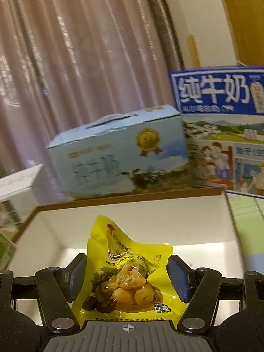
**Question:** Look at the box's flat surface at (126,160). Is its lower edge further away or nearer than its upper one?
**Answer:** further away

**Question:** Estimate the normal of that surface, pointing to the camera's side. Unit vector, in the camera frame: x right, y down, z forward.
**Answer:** (0.04, 0.45, -0.89)

